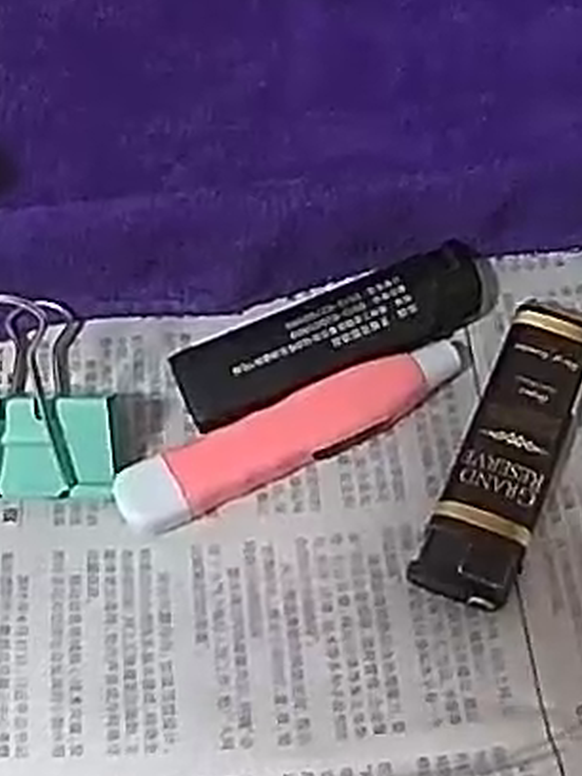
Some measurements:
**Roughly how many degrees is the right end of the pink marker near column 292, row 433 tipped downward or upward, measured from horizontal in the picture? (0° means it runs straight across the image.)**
Up by 26 degrees.

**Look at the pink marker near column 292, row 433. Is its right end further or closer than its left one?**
Further.

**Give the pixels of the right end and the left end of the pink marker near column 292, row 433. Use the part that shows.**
column 461, row 346 and column 120, row 514

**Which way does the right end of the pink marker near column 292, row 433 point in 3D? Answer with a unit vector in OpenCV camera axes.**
x=0.87, y=-0.43, z=0.23

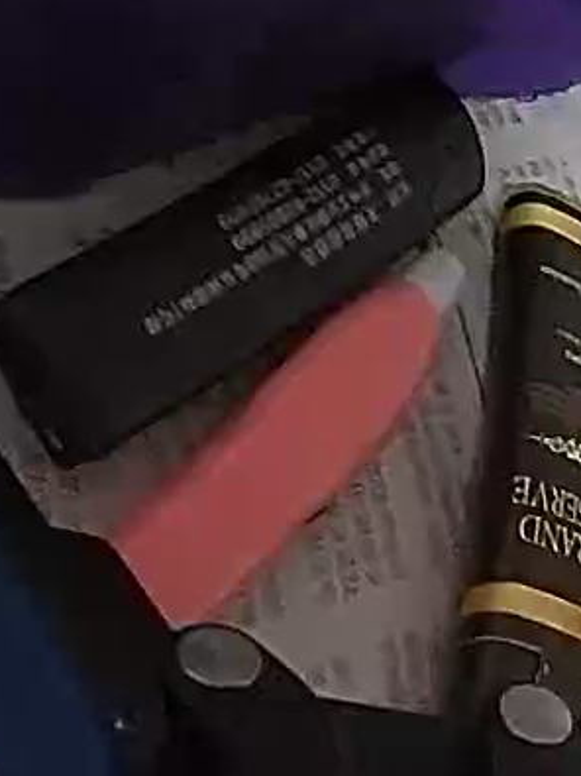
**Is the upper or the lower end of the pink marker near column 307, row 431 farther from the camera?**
Upper.

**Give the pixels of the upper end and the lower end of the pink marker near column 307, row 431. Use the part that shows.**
column 452, row 254 and column 148, row 597

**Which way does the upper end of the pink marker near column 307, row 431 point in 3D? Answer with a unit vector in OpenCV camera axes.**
x=0.55, y=-0.56, z=0.62

